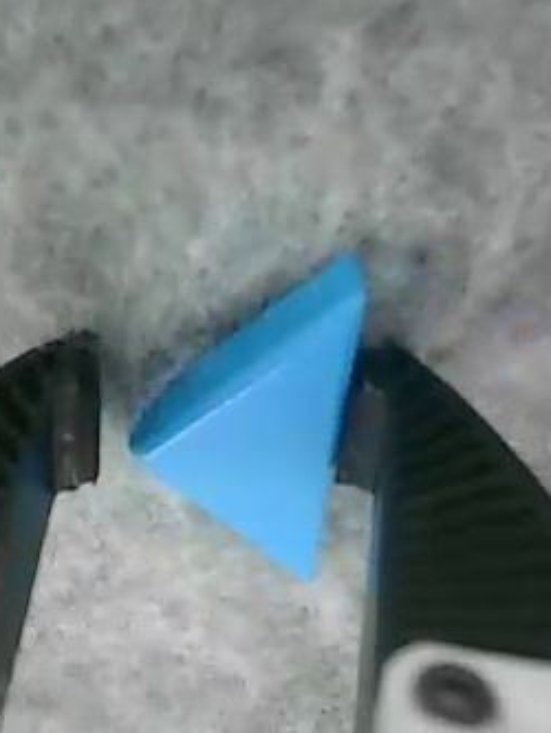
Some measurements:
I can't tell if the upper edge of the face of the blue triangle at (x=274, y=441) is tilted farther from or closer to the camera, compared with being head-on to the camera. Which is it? closer
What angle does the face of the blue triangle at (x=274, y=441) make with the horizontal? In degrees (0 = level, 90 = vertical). 3 deg
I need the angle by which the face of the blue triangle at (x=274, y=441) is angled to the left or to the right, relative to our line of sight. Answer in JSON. {"direction": "right", "degrees": 9}
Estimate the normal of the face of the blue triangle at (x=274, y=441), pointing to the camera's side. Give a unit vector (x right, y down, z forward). [0.12, 0.60, -0.79]
